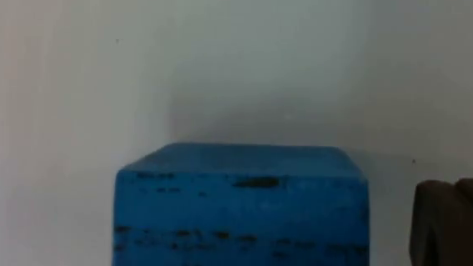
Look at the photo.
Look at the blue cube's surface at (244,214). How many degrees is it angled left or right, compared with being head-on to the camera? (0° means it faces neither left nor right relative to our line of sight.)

left by 6°

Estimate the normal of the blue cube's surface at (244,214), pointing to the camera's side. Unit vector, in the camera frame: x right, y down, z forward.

x=-0.12, y=0.03, z=-0.99

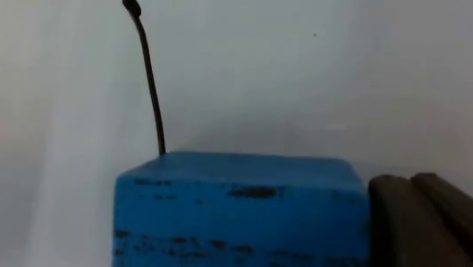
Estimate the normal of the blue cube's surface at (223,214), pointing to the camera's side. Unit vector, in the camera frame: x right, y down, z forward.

x=-0.19, y=-0.04, z=-0.98

